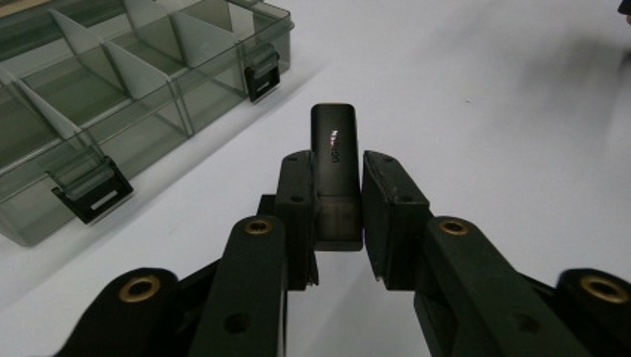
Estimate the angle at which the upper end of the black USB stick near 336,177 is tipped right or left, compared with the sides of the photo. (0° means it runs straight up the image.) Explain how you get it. Ends: upper 330,103; lower 342,251
Result: left by 4°
